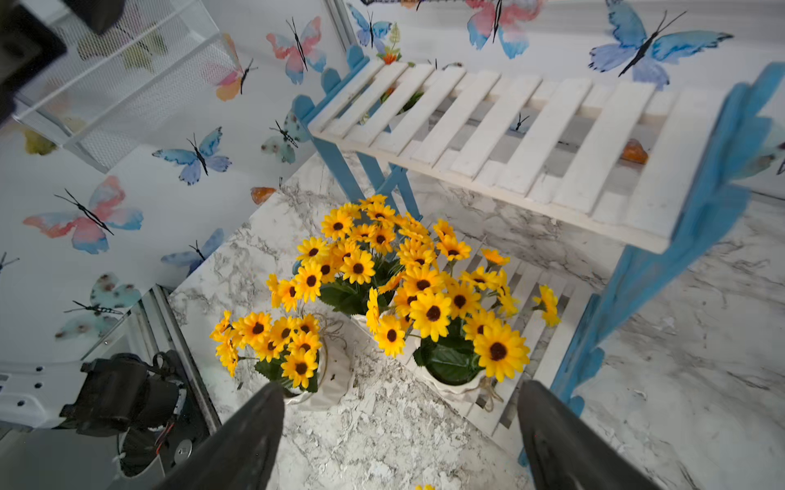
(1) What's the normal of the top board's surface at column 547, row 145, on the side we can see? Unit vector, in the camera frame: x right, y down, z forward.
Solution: x=-0.31, y=-0.51, z=-0.80
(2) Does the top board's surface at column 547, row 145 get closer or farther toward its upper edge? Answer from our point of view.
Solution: Farther.
